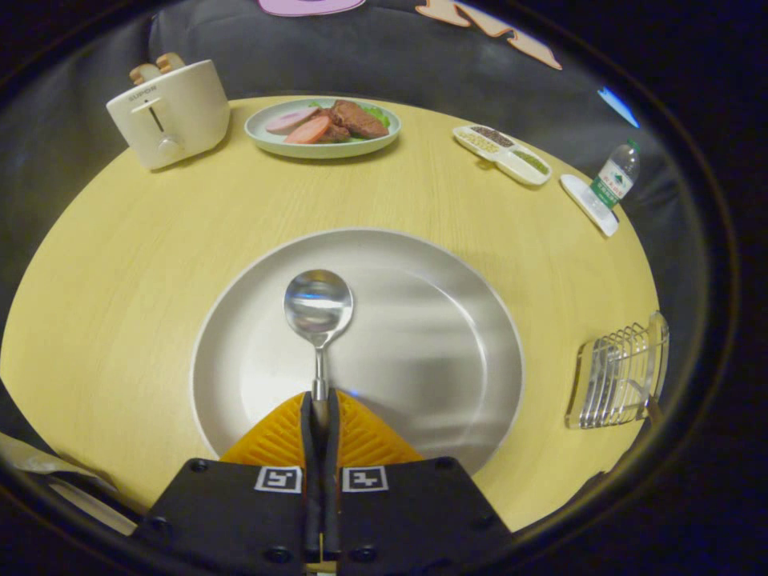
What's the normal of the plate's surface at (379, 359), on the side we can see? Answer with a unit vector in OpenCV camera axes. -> [0.17, -0.40, -0.90]
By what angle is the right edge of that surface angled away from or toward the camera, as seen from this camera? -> 10 degrees away
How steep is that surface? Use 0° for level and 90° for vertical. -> 1 degree
